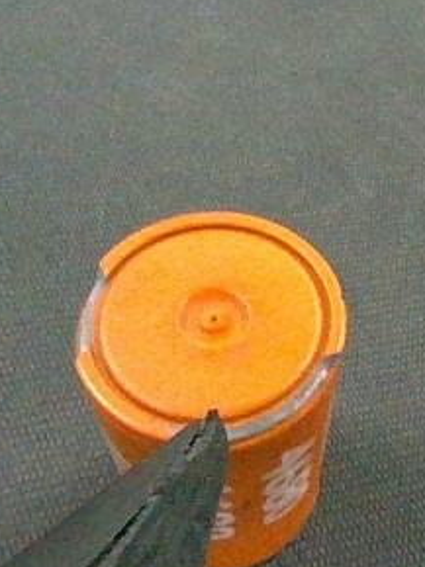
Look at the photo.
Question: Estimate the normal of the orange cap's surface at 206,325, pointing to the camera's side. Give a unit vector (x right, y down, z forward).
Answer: [-0.07, -0.58, -0.81]

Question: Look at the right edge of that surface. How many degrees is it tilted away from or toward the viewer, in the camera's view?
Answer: toward by 6 degrees

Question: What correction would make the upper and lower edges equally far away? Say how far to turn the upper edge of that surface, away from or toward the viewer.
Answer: turn it toward the viewer by 32 degrees

